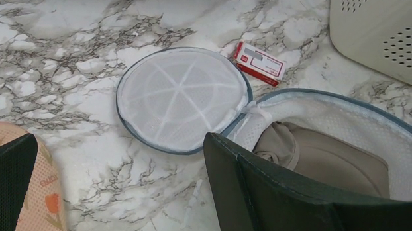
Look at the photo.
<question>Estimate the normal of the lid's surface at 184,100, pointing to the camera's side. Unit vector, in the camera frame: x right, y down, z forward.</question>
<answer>(-0.03, -0.44, -0.90)</answer>
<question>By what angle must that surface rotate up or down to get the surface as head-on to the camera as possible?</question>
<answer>Turn it 29 degrees down</answer>
